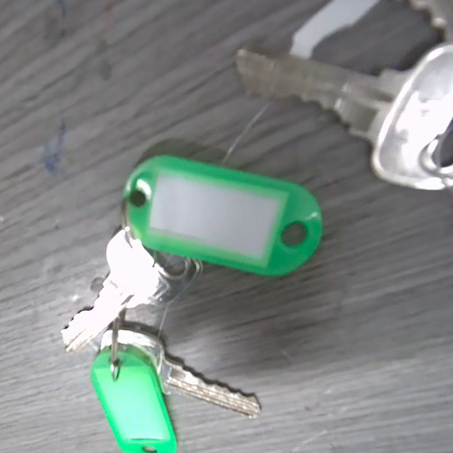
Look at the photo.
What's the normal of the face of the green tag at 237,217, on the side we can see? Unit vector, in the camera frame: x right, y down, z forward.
x=0.00, y=0.29, z=-0.96

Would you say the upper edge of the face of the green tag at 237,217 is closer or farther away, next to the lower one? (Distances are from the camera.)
closer

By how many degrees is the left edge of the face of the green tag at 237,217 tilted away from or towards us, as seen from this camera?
towards by 1°

